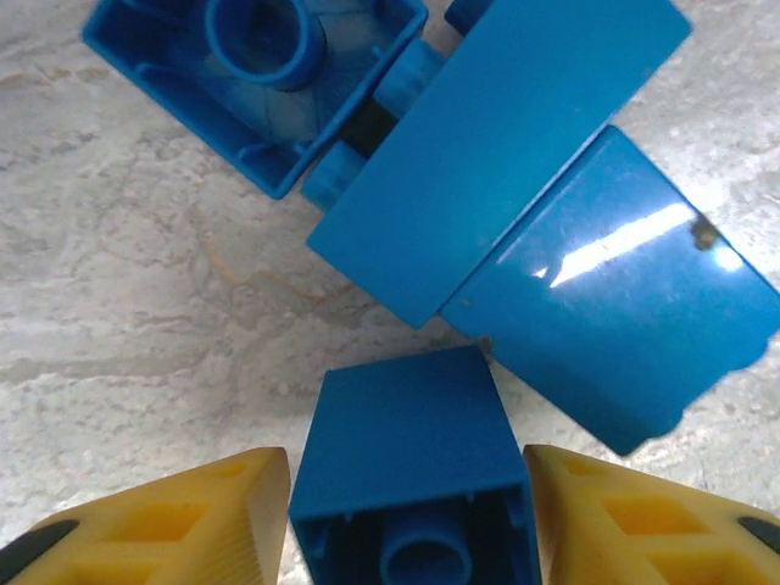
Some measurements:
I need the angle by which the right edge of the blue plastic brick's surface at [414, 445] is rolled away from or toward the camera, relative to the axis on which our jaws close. 10° toward
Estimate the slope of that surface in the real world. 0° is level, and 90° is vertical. 89°
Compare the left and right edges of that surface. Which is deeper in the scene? left
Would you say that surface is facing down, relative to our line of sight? nope
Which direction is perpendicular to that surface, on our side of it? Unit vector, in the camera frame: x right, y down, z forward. (-0.18, -0.93, -0.31)
